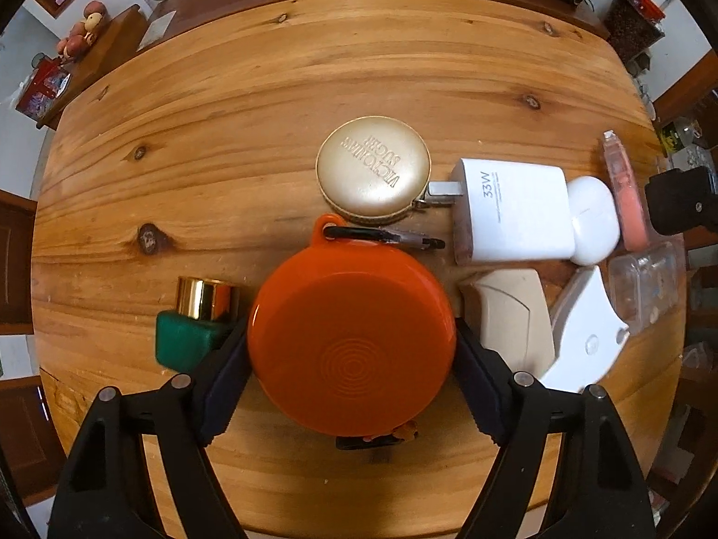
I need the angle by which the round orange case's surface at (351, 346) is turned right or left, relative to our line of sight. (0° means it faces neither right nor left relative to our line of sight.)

Right by 1°.

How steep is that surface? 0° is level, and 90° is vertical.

12°.

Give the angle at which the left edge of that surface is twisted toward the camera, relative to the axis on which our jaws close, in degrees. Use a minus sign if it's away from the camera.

0

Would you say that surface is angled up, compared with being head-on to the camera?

No.

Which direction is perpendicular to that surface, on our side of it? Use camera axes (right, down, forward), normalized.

(0.05, 0.14, -0.99)

